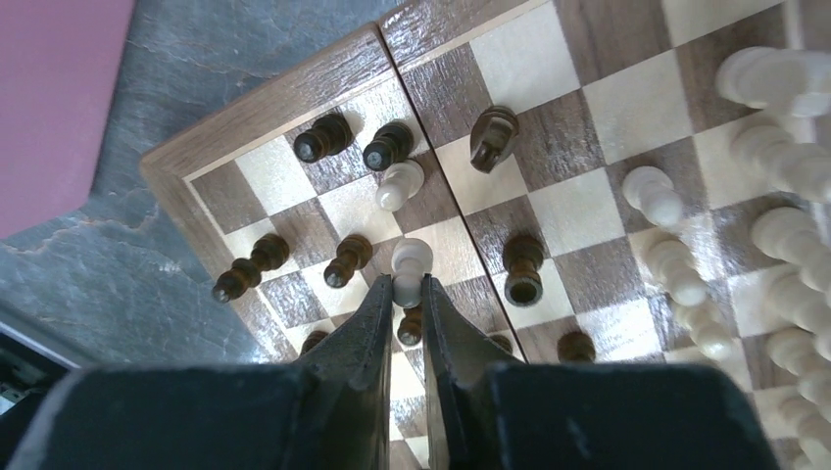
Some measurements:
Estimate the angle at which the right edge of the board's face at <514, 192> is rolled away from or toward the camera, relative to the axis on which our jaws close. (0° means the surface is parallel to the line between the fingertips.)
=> 13° toward.
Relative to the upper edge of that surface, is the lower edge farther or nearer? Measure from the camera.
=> Farther.
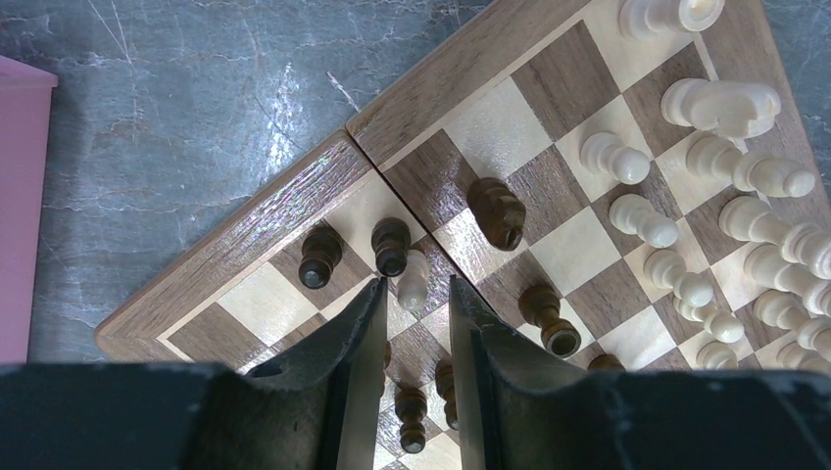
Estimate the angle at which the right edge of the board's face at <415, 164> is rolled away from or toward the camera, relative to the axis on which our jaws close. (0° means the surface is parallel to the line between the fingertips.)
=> 4° away.
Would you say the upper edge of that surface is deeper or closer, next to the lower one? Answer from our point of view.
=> Closer.
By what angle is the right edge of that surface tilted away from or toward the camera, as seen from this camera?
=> 4° away.
